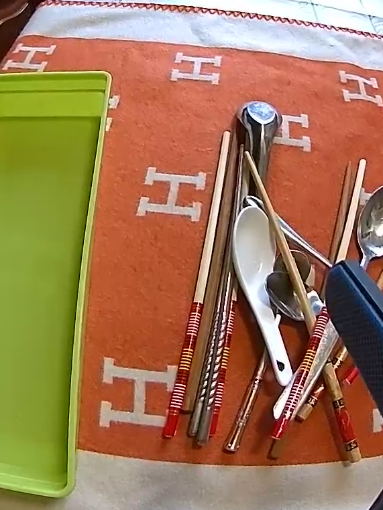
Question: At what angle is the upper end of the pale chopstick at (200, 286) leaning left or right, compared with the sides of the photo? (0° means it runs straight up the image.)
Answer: Right by 11°

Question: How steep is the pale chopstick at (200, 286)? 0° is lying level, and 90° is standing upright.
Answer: 0°

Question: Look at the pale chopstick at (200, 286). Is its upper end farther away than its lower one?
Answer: Yes

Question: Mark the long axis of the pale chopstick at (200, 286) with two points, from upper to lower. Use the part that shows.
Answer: (226, 131) and (167, 438)

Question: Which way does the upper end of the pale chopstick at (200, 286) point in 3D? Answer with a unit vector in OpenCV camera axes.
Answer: x=0.17, y=-0.89, z=0.42

